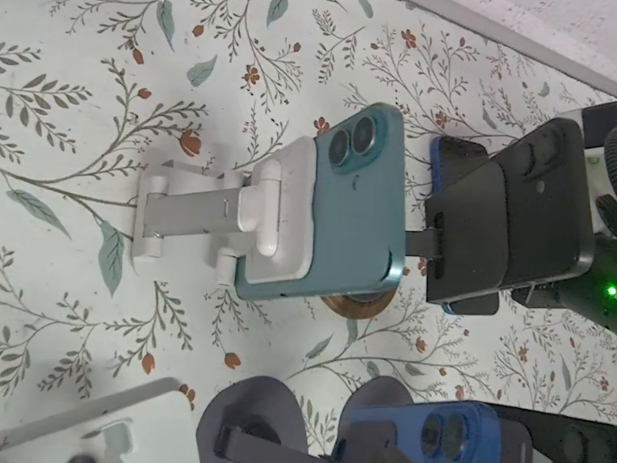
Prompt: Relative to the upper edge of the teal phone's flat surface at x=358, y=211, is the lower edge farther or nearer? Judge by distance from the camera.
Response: nearer

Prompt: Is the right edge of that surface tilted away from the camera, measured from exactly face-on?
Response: no

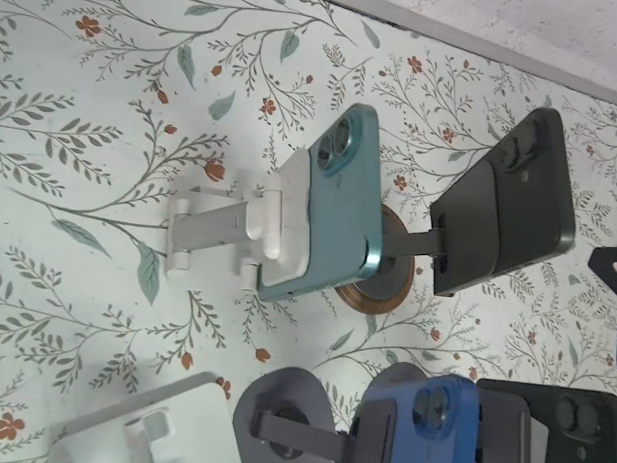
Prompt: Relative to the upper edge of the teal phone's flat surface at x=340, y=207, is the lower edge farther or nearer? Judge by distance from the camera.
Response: nearer

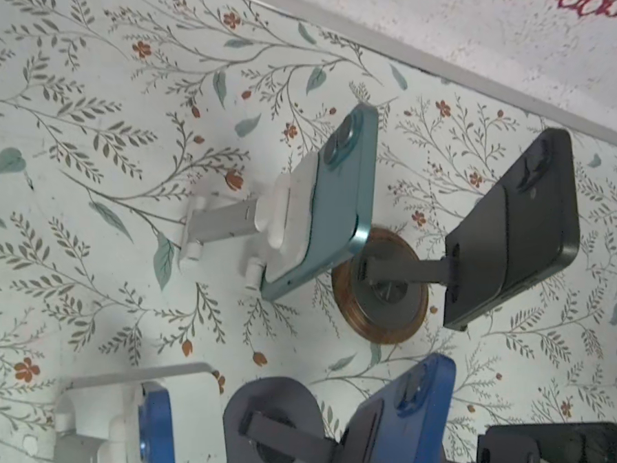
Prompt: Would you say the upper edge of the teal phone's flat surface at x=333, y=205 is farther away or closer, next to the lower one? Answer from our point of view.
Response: farther away

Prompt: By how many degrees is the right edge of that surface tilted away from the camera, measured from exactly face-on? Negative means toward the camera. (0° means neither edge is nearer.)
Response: -67

